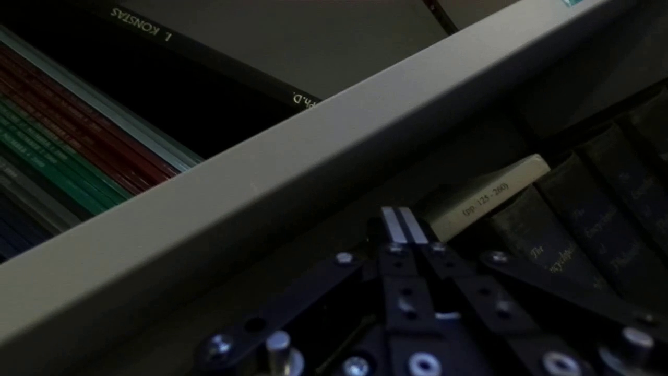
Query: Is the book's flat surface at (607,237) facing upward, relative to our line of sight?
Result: yes
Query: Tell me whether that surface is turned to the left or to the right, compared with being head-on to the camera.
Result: right
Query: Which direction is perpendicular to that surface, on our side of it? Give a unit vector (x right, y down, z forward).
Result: [0.21, -0.25, -0.95]
